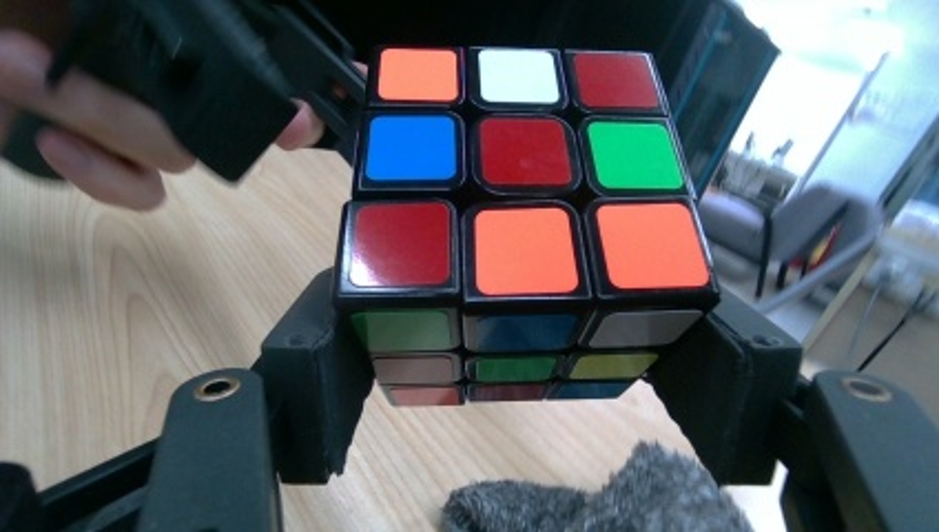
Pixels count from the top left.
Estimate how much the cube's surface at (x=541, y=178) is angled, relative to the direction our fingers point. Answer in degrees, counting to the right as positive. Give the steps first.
Normal (right, down, forward): [0.03, -0.45, -0.89]
Fingers: [-0.01, -0.31, 0.95]
Result: 1

